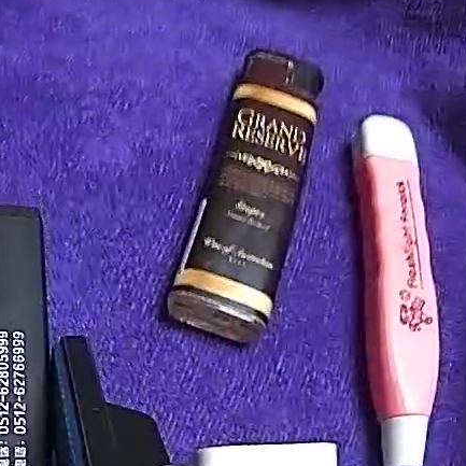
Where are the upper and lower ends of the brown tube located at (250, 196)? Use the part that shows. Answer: (285, 54) and (207, 335)
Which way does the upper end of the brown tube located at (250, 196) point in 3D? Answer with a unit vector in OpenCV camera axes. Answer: [0.25, -0.82, 0.51]
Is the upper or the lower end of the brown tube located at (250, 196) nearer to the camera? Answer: Lower
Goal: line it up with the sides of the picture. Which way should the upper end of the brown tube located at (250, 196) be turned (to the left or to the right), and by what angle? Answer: Turn it left by 15 degrees
